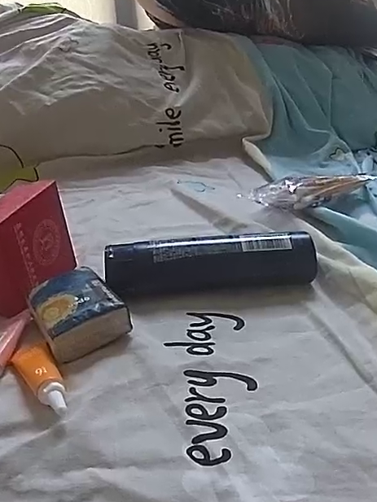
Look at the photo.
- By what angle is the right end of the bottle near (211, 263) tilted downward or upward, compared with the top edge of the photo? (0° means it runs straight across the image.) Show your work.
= Ends: right (317, 254); left (105, 276)
Result: Up by 6°
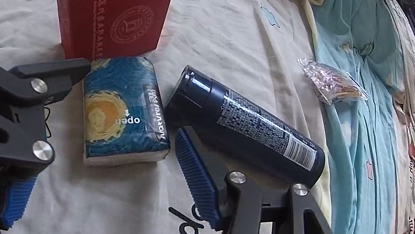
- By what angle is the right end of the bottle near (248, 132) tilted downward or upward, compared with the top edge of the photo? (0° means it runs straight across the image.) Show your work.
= Ends: right (319, 177); left (174, 87)
Result: Down by 32°
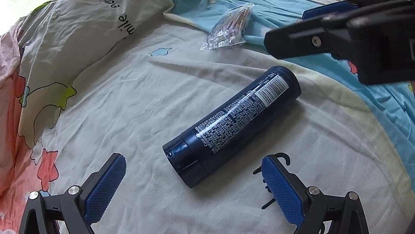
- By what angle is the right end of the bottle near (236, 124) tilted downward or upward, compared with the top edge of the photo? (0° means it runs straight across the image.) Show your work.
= Ends: right (293, 73); left (175, 170)
Result: Up by 40°
